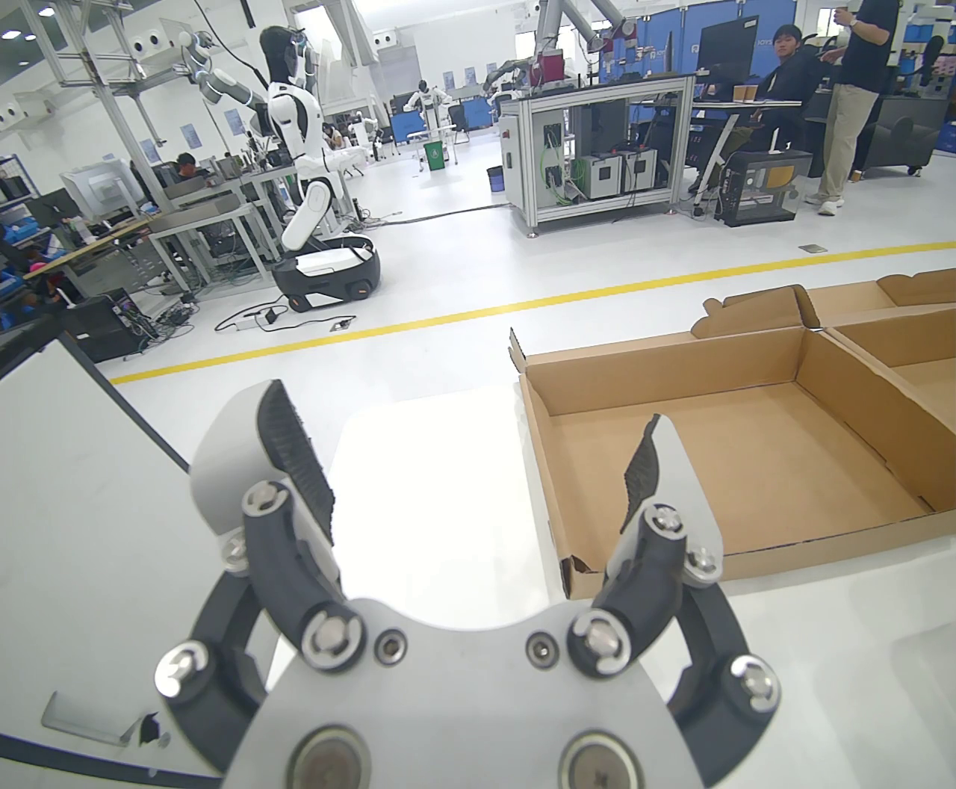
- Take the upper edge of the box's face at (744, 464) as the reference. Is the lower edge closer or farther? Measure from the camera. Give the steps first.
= Normal (right, down, forward): x=-0.16, y=-0.77, z=-0.62
Result: Closer
